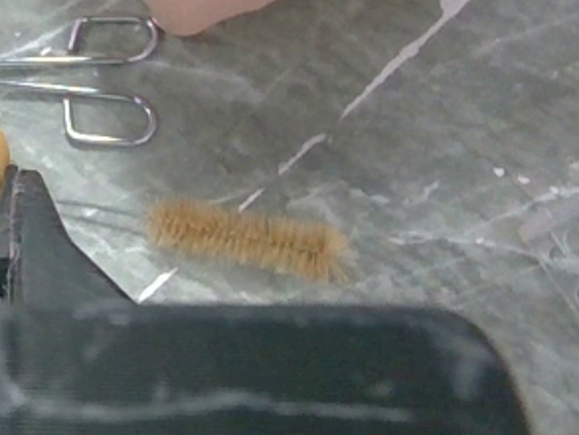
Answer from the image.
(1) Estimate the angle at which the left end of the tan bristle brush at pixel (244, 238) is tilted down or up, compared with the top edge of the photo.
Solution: 11 degrees up
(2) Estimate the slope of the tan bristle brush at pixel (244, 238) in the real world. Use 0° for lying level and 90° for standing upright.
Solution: 0 degrees
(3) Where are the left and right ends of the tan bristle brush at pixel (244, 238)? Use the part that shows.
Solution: (148, 219) and (346, 257)
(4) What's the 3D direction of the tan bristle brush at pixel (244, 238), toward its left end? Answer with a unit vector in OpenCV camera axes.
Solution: x=-0.99, y=-0.17, z=-0.02
